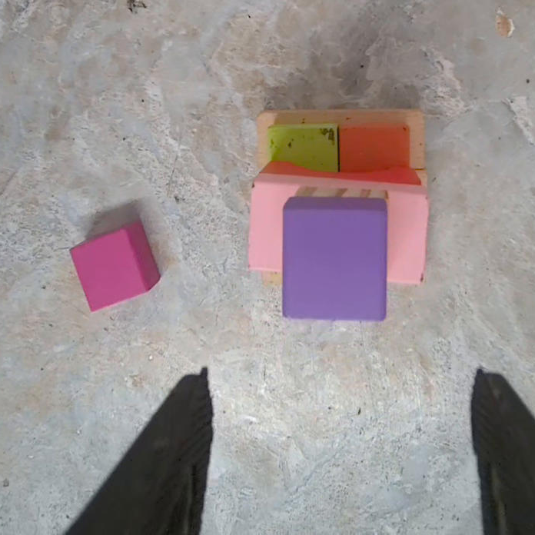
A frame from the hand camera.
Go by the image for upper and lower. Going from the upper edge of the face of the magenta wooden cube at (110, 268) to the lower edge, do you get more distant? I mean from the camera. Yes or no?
Yes.
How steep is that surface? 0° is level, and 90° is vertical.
1°.
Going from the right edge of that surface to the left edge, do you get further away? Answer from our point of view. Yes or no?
Yes.
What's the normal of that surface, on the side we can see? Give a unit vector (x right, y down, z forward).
[-0.18, 0.31, -0.93]
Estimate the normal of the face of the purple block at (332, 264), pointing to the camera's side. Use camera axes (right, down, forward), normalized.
[-0.18, 0.31, -0.93]
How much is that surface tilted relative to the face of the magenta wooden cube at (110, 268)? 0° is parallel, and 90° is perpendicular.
0°.
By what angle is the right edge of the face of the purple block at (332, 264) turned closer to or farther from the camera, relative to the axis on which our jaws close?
3° closer to the camera.
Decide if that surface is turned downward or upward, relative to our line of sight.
Downward.
